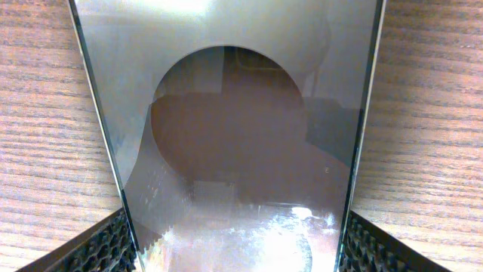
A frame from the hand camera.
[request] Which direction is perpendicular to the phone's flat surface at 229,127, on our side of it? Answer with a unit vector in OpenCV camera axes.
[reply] (-0.03, 0.38, -0.93)
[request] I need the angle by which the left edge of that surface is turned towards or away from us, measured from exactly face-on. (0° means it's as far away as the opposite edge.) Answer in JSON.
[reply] {"direction": "away", "degrees": 5}
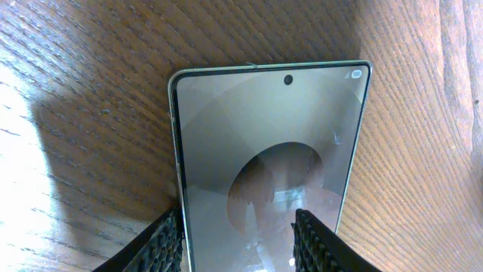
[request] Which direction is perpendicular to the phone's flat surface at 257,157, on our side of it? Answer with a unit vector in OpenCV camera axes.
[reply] (0.33, 0.40, -0.85)
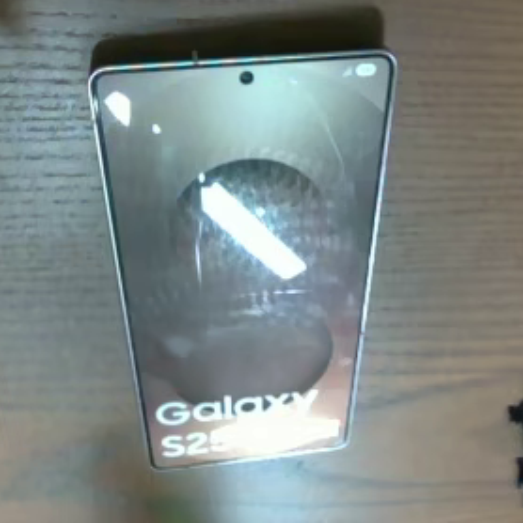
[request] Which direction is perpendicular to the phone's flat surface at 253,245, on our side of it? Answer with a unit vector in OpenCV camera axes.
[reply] (0.17, 0.62, -0.76)
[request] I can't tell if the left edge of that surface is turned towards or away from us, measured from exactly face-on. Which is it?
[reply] Towards.
